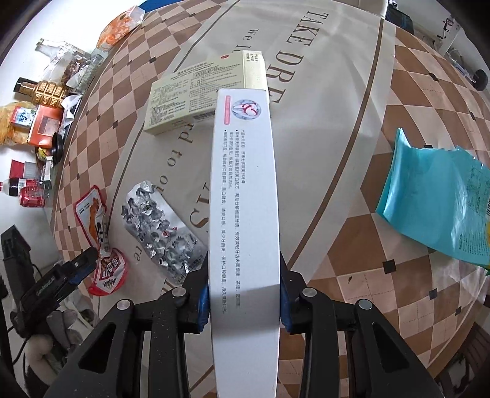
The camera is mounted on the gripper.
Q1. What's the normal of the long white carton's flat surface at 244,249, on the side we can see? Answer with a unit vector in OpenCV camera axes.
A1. [0.05, -0.27, -0.96]

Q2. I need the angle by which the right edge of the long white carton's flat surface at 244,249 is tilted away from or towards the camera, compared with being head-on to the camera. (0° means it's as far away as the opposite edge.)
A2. 3° away

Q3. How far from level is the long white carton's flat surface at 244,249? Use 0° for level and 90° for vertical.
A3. 22°

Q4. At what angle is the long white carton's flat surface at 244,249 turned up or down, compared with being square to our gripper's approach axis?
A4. 28° up

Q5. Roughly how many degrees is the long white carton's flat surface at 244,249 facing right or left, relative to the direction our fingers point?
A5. 3° right

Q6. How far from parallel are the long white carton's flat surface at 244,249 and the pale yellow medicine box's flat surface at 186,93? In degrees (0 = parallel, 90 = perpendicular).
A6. 23°

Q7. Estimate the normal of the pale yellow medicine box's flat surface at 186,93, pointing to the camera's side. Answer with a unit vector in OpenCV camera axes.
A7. [-0.28, -0.02, -0.96]

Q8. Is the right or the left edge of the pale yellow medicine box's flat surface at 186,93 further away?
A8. left

